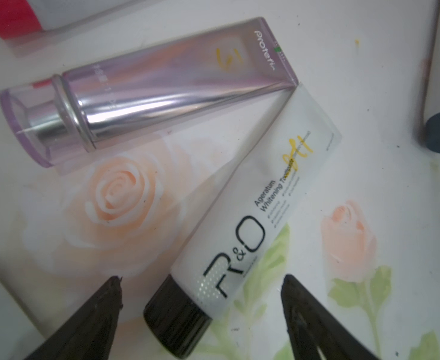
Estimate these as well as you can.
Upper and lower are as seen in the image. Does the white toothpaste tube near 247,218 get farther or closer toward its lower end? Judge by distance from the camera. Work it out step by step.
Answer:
Ends: lower 161,342; upper 329,99
Axis, upper to lower (right, down, forward): [-0.61, 0.73, -0.31]
Result: Closer
